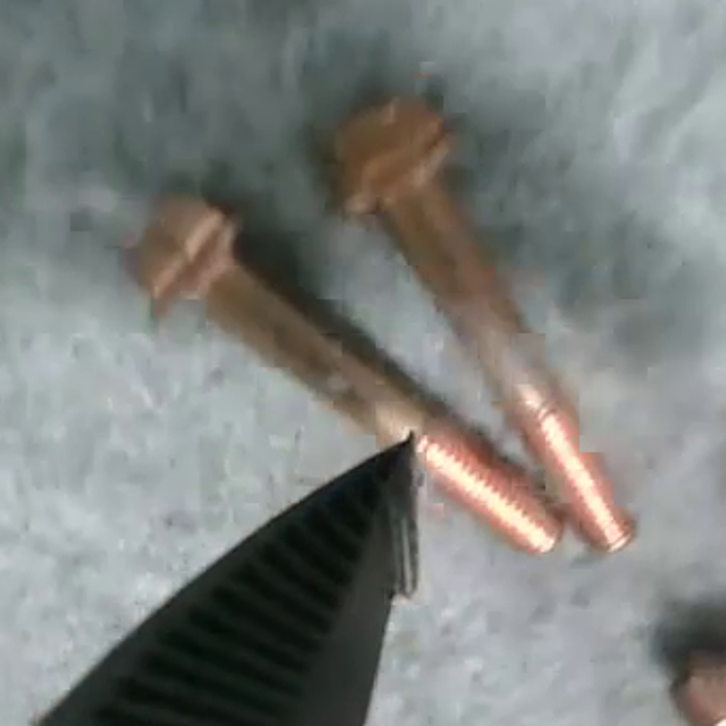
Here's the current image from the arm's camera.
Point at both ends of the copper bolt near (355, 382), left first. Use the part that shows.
(144, 223) and (560, 537)

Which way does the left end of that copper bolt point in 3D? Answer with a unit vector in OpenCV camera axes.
[-0.78, -0.59, -0.21]

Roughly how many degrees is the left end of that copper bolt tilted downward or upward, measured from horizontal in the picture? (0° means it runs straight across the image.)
up by 37°

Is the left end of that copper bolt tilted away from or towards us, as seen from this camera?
towards

